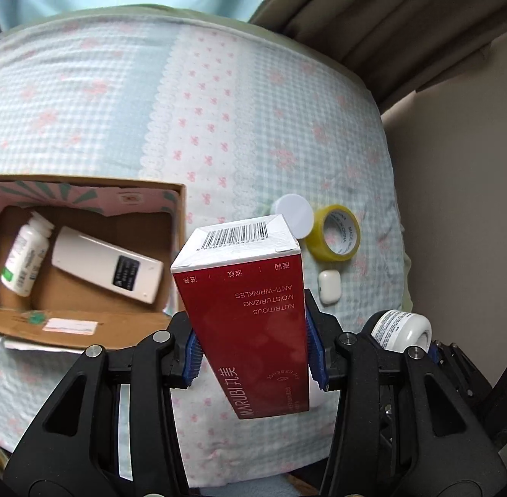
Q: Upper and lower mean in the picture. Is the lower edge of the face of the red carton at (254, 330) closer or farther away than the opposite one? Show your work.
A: Normal (right, down, forward): x=-0.01, y=0.39, z=-0.92
Result: Farther away.
